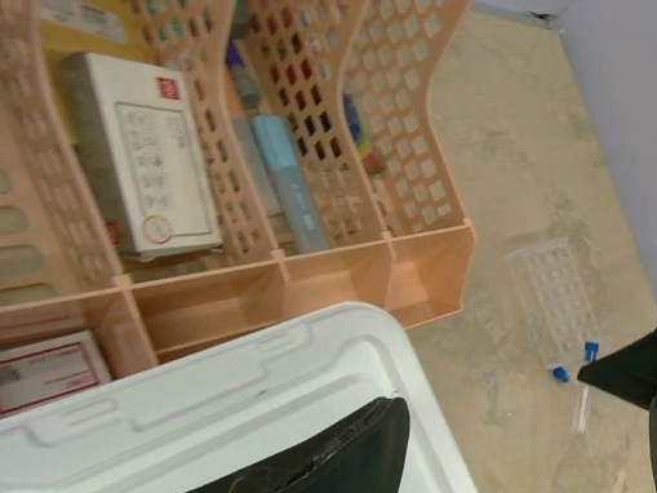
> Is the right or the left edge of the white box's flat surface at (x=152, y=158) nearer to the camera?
The left edge.
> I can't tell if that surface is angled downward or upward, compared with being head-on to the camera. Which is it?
Upward.
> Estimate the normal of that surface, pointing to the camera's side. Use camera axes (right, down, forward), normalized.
x=0.70, y=-0.12, z=-0.70
